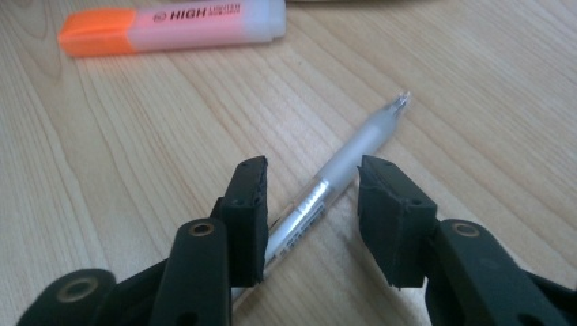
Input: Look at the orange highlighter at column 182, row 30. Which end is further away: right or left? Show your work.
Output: Ends: left column 56, row 37; right column 286, row 24
Axis, right to left (right, down, forward): (-0.99, -0.01, 0.12)
Result: Left.
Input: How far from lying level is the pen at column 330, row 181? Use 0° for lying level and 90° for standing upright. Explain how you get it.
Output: Ends: lower column 255, row 266; upper column 407, row 92
Axis, upper to lower (right, down, forward): (-0.66, 0.70, -0.26)
Up: (-0.10, -0.43, -0.90)
Result: 0 degrees.
